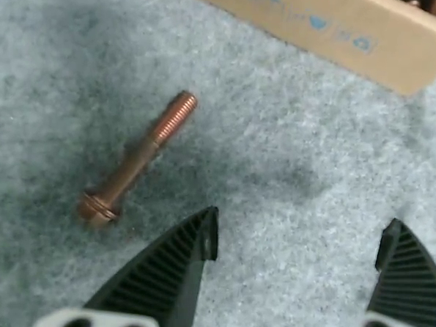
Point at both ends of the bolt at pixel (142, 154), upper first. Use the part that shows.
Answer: (192, 93) and (86, 220)
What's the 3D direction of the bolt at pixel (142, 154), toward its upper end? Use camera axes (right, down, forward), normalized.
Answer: x=0.58, y=-0.79, z=0.19
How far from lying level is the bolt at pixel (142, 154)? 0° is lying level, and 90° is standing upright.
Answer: 3°
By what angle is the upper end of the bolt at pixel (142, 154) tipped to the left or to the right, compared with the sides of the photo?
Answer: right by 40°
